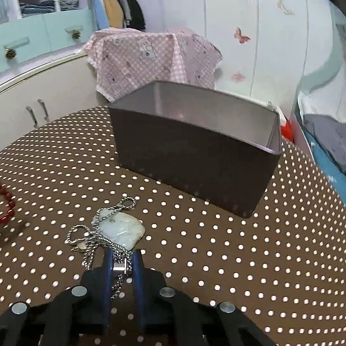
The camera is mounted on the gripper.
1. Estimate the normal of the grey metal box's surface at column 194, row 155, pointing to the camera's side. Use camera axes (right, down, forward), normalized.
[-0.44, 0.58, -0.69]
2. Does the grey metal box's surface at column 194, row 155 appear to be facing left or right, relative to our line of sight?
Left
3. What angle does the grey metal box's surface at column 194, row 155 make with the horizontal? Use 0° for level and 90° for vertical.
90°
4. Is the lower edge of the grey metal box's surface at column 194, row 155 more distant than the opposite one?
Yes
